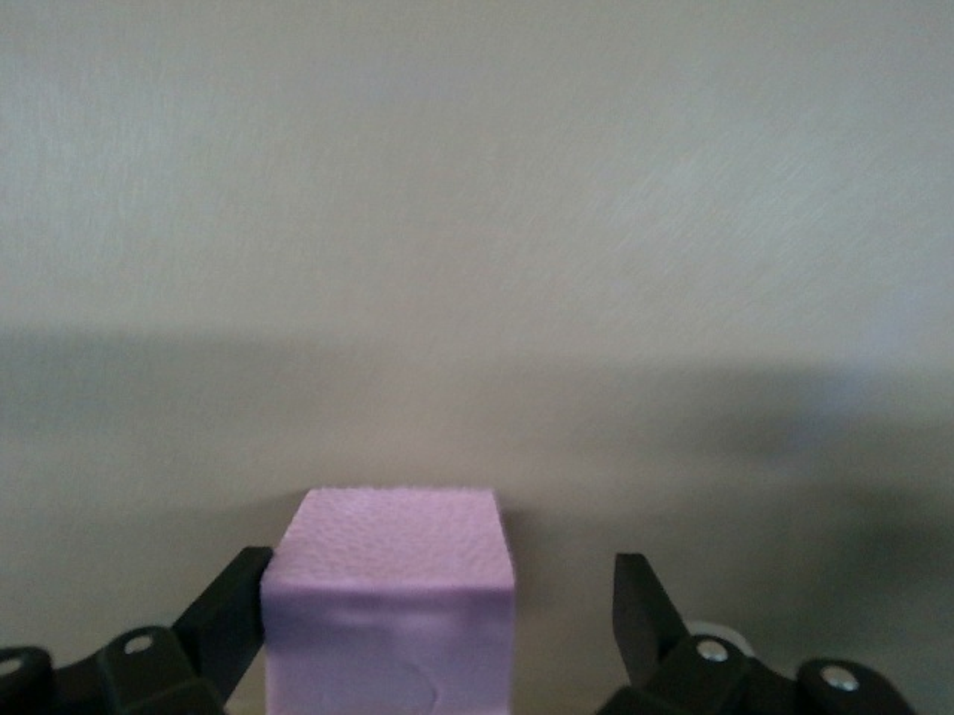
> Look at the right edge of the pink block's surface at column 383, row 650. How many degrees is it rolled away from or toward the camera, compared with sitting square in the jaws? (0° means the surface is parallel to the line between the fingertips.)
away from the camera by 6°
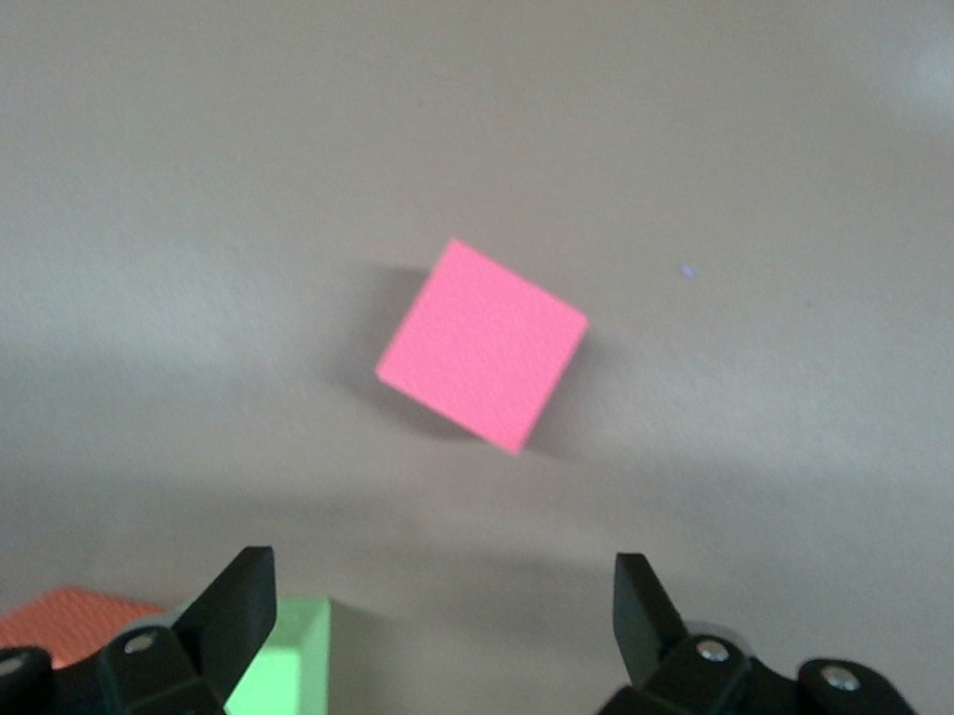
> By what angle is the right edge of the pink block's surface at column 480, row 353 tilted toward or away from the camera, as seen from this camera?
away from the camera by 4°
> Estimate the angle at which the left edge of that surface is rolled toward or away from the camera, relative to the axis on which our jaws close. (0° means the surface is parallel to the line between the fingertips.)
toward the camera by 5°
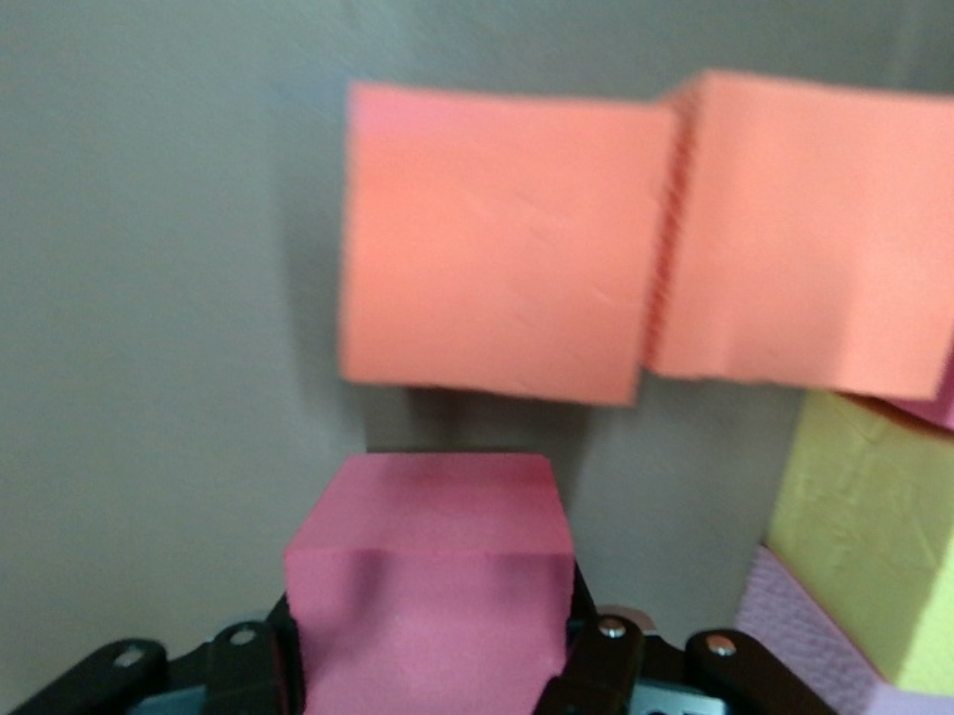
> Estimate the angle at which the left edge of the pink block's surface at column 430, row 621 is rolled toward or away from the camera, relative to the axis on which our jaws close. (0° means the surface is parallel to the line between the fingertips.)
away from the camera by 1°
